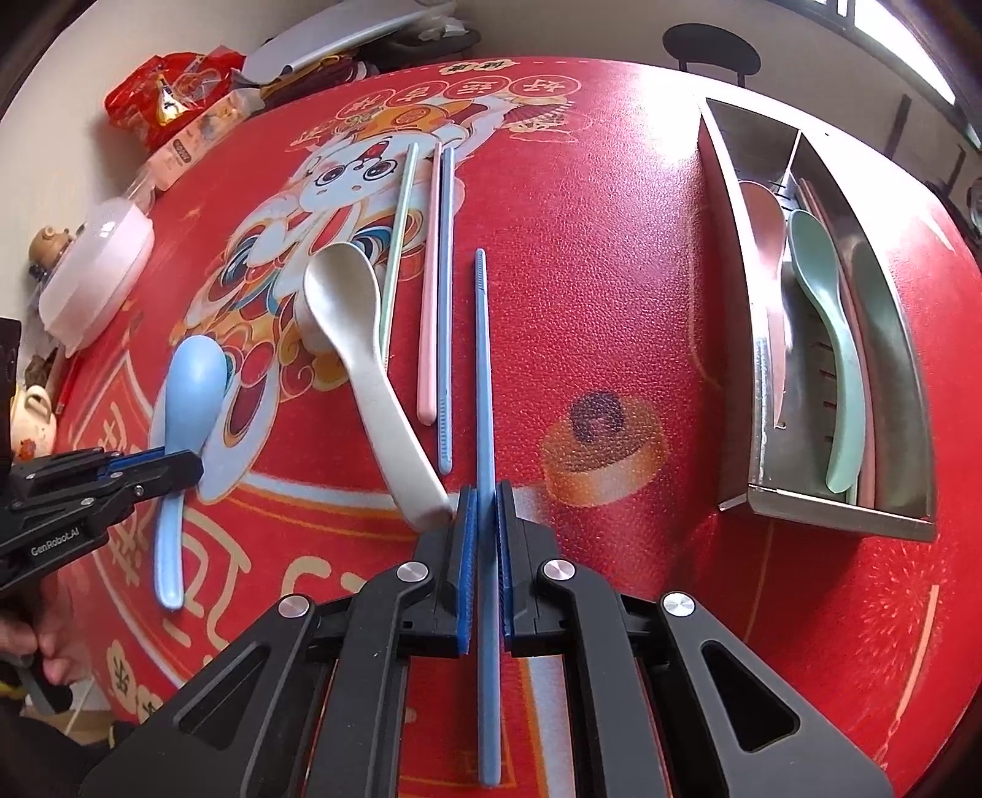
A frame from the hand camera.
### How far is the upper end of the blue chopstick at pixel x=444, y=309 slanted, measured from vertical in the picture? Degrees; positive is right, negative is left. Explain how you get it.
Ends: upper x=448, y=146; lower x=445, y=474
Result: 1

